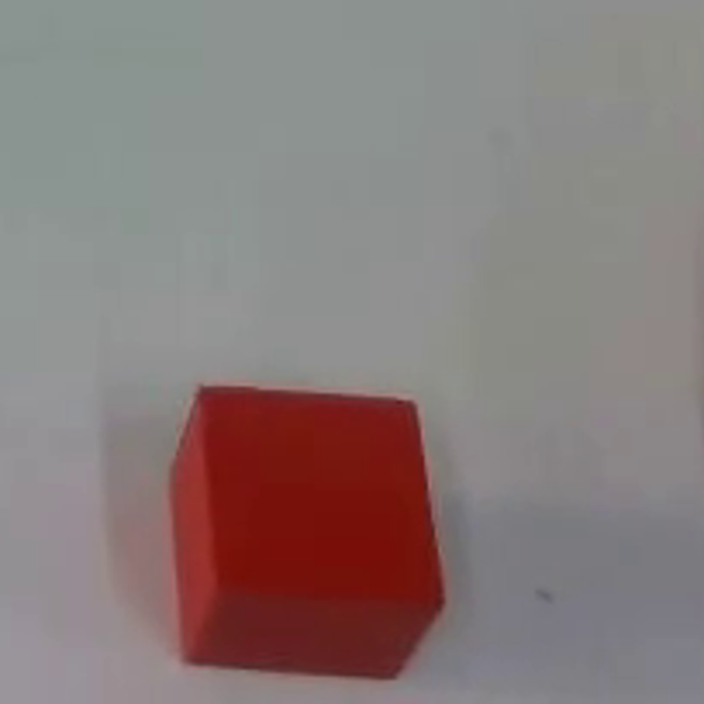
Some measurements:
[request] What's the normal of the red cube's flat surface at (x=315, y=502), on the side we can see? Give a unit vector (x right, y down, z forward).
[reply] x=0.20, y=-0.49, z=-0.85
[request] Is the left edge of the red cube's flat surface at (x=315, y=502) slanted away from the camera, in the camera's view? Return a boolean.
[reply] False
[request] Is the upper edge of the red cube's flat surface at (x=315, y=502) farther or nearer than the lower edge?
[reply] Farther
